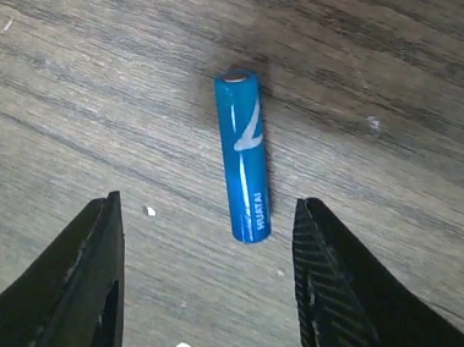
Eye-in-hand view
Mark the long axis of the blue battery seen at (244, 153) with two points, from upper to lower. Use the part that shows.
(236, 69) and (254, 242)
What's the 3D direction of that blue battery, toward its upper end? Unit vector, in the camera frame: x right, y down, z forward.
x=-0.10, y=-0.88, z=-0.46
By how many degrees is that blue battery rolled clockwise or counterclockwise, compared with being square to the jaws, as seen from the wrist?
CCW by 6°
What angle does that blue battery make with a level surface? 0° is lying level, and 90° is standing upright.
1°
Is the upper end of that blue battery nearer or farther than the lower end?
nearer
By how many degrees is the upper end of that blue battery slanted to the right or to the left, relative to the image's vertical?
left by 6°
